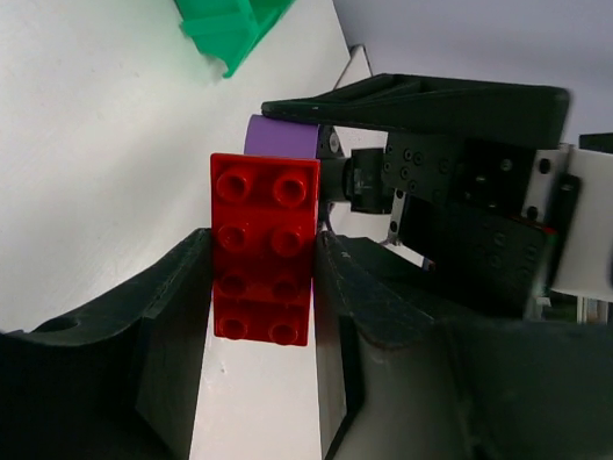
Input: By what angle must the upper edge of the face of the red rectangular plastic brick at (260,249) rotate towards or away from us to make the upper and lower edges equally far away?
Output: turn it 20 deg away from us
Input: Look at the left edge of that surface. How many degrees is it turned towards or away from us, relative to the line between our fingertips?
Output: 5 deg away
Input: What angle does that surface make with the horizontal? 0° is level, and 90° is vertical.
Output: 63 deg
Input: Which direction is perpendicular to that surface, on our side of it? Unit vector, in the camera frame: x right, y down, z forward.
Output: x=-0.03, y=0.30, z=-0.95
